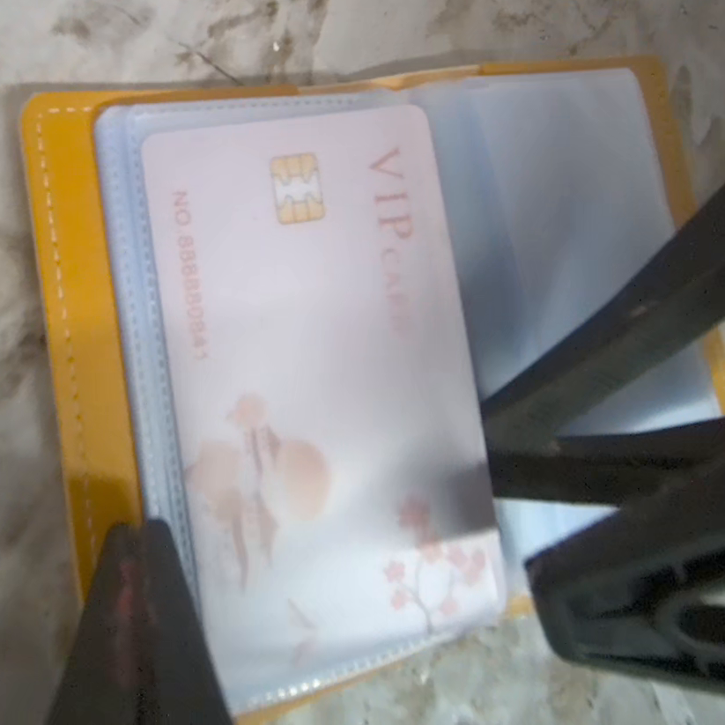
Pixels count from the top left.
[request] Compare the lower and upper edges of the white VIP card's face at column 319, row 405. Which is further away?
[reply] The lower edge
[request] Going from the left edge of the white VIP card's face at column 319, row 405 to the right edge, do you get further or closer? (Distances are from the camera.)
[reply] Further
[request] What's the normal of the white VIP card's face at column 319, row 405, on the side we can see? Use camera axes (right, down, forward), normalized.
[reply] [0.52, 0.08, -0.85]
